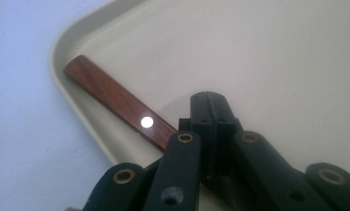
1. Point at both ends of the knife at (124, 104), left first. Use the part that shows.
(70, 61) and (171, 142)
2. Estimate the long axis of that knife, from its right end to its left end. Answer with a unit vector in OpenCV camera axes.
(-0.78, -0.59, 0.20)
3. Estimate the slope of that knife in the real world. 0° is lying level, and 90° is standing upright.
2°.
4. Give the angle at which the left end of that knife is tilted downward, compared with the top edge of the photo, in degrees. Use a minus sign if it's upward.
-39
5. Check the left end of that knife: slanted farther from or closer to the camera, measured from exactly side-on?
Farther.
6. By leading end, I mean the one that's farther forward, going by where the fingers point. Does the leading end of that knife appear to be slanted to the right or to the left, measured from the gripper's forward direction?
Left.
